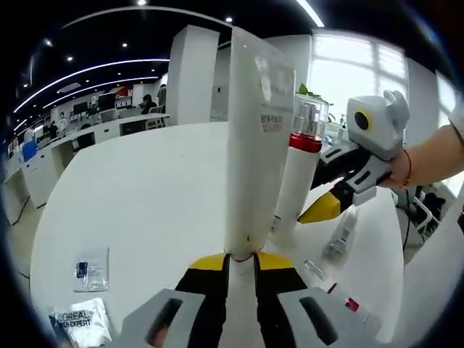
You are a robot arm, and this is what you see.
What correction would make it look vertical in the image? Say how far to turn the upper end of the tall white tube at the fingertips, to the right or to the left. turn it 5° to the left
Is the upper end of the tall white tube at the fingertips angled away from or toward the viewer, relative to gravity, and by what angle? 1° away from the viewer
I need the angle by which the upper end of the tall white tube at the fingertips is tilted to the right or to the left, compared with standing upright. 3° to the left
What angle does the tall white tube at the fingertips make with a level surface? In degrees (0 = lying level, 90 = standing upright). 87°
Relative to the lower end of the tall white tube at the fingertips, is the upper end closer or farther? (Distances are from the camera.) closer
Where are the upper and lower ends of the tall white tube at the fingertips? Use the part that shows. (x=264, y=27) and (x=245, y=260)
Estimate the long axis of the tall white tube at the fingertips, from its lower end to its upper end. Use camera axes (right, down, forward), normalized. x=0.02, y=-0.91, z=-0.42
